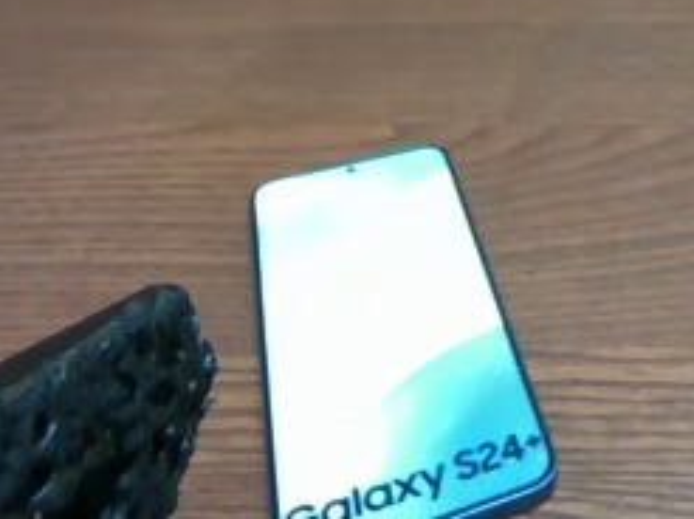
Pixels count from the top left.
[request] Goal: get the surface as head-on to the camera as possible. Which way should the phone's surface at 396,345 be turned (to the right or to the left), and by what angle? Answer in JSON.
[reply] {"turn": "right", "degrees": 11}
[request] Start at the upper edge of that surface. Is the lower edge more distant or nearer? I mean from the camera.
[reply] nearer
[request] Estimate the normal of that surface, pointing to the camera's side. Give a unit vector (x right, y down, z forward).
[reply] [-0.17, -0.71, -0.69]
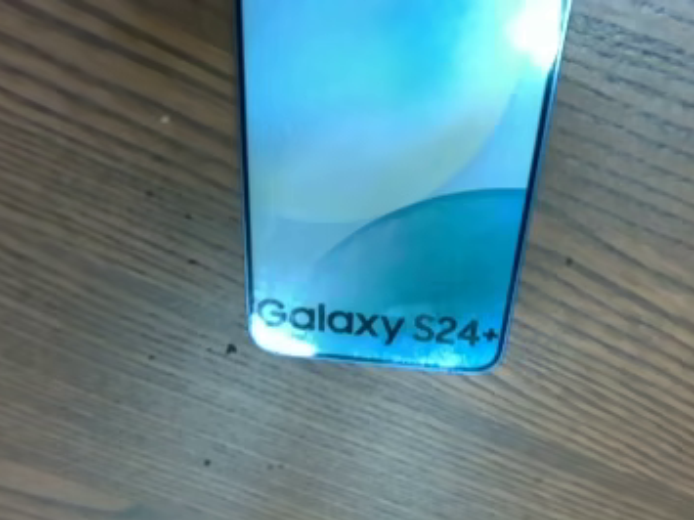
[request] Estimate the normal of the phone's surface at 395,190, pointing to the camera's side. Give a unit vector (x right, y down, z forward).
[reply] [-0.14, 0.39, -0.91]
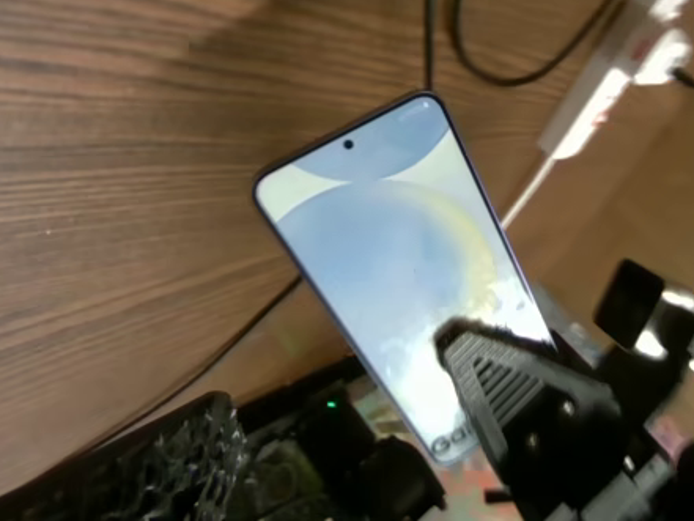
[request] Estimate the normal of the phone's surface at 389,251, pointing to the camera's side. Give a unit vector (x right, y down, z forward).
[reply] [0.12, 0.35, -0.93]
